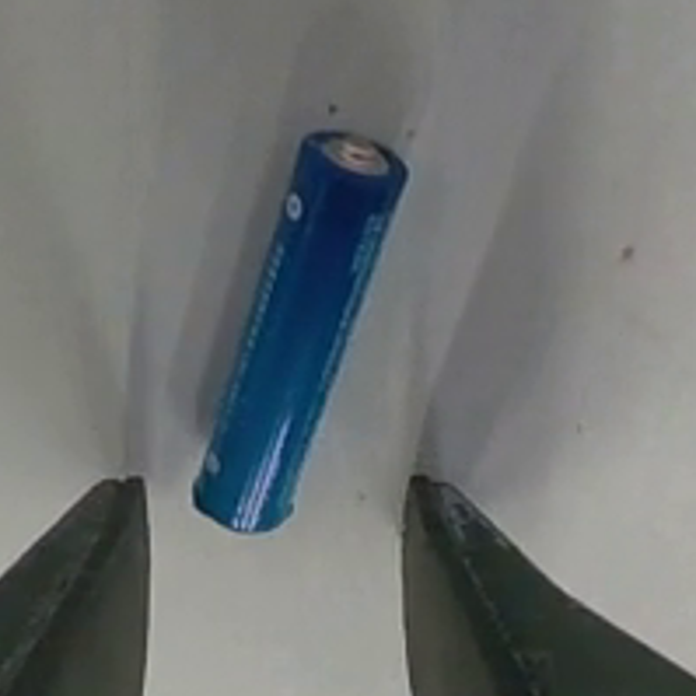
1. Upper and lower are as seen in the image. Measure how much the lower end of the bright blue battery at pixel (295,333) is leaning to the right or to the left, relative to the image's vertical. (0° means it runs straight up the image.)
Left by 17 degrees
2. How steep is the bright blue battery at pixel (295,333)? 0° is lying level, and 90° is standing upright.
2 degrees
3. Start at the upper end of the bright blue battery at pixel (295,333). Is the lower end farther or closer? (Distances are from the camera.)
Farther
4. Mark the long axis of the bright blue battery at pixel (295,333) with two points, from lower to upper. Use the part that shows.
(234,530) and (356,136)
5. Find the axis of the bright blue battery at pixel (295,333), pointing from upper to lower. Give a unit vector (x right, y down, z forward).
(-0.28, 0.83, 0.49)
